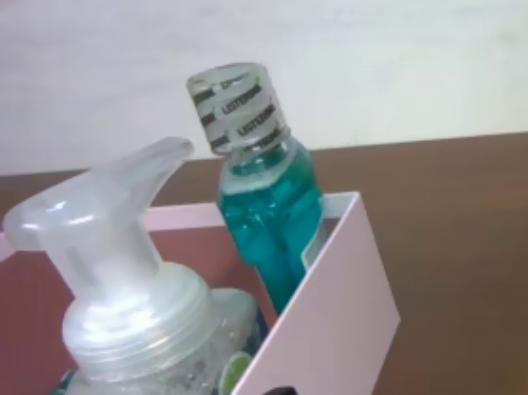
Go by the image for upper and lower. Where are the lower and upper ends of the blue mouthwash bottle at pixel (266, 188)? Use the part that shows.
(300, 305) and (231, 64)
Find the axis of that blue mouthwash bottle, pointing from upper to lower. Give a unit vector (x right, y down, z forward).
(0.25, 0.96, 0.13)
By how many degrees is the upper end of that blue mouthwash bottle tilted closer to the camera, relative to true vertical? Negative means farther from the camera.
-16
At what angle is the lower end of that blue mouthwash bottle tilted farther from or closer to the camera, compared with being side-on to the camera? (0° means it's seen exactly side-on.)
7° farther.
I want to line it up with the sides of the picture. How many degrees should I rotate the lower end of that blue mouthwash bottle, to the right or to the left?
Turn it 16° left.
